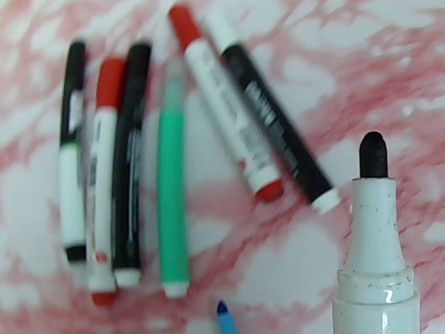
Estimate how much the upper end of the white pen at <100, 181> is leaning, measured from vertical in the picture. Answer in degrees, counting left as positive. -3
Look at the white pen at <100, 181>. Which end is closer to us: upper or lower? Lower.
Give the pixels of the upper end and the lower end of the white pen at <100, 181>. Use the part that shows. <114, 57> and <103, 306>
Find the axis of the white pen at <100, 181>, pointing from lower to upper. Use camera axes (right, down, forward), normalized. [-0.05, -0.94, 0.33]
